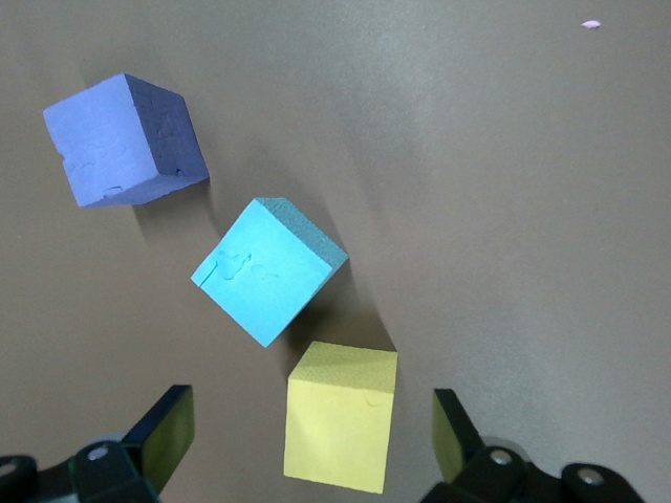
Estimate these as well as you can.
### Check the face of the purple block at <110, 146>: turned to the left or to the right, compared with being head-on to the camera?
Left.

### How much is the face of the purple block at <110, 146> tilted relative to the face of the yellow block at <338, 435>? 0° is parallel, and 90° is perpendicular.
0 deg.

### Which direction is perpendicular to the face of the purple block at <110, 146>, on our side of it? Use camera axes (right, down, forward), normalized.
(-0.18, 0.14, -0.97)

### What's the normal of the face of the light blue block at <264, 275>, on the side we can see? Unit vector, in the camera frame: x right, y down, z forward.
(-0.19, 0.12, -0.97)

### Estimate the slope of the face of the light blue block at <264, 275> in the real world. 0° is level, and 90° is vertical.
1 deg.

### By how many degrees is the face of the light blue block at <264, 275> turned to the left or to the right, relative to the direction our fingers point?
Left by 10 deg.

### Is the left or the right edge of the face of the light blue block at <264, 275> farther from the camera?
Left.

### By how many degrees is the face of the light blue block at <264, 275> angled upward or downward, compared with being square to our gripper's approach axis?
Down by 3 deg.

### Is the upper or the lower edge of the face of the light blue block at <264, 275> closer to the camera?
Upper.

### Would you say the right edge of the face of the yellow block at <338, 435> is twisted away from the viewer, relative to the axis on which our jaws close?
Nope.

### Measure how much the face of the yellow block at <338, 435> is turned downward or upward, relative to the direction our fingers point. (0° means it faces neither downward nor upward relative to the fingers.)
Down by 4 deg.

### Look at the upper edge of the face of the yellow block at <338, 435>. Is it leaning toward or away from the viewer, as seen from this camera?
Toward.

